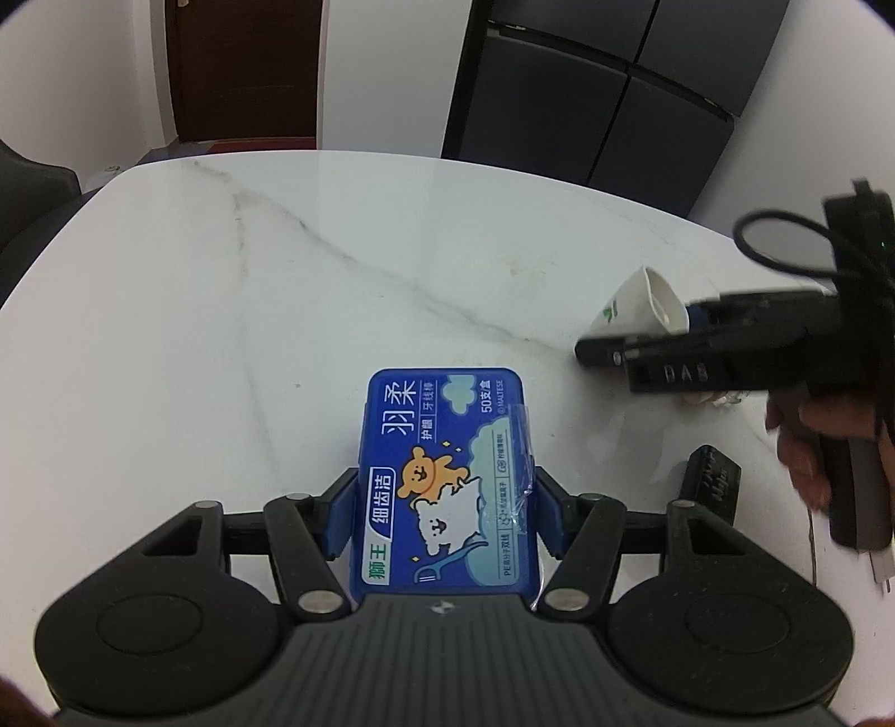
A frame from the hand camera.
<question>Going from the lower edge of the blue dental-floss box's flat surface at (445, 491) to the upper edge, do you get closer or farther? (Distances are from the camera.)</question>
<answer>farther</answer>
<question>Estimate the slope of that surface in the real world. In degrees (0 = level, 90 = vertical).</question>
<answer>10°</answer>
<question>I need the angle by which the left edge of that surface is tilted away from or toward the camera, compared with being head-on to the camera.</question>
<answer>away by 1°</answer>
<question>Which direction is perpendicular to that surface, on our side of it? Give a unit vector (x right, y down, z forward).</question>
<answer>x=0.00, y=-0.63, z=-0.77</answer>
